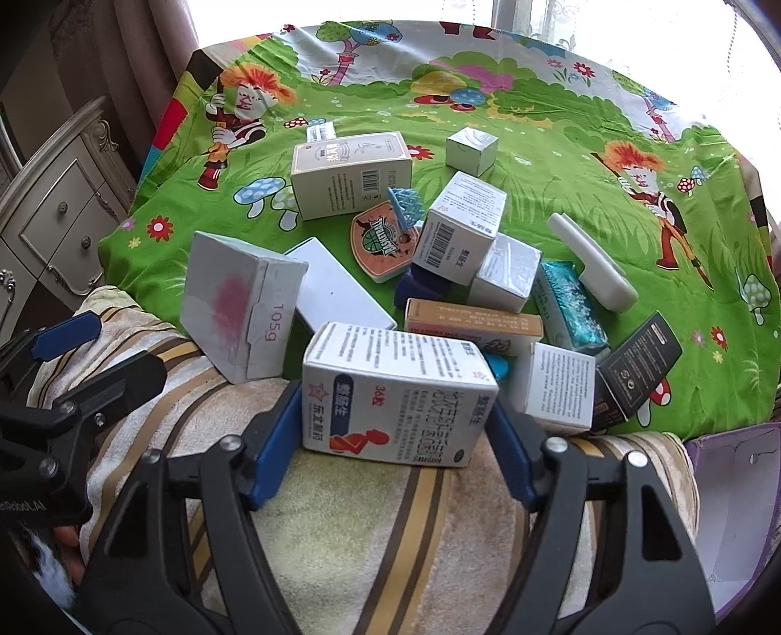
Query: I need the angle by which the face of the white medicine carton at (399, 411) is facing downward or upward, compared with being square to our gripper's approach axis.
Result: 0 degrees.
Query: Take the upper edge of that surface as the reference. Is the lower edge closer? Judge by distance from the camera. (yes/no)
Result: No.
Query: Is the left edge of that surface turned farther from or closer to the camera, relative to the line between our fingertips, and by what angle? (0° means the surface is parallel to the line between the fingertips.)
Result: 0 degrees.
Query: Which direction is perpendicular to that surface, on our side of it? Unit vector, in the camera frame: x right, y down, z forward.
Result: [-0.02, 0.31, -0.95]
